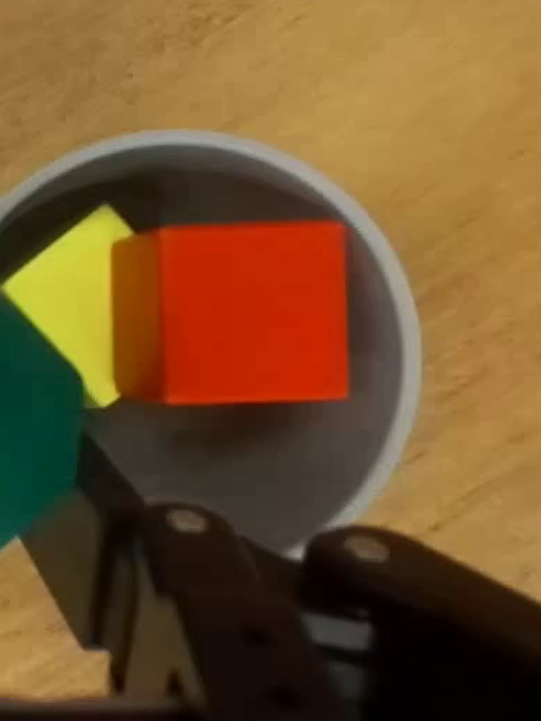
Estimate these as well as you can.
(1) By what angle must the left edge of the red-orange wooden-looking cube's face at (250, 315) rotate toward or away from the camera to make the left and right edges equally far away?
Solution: Turn it away from the camera by 23°
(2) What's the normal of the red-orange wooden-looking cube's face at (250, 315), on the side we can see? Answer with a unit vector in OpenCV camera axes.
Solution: x=0.41, y=0.02, z=-0.91
